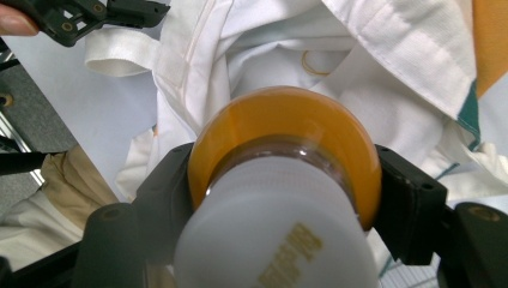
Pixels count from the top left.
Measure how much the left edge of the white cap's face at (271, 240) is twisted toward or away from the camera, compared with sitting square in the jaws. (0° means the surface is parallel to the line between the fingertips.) Away from the camera by 5°.
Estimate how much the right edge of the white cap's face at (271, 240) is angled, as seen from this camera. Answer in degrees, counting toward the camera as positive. 1
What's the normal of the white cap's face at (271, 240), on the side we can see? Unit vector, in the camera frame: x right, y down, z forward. [-0.08, 0.03, -1.00]
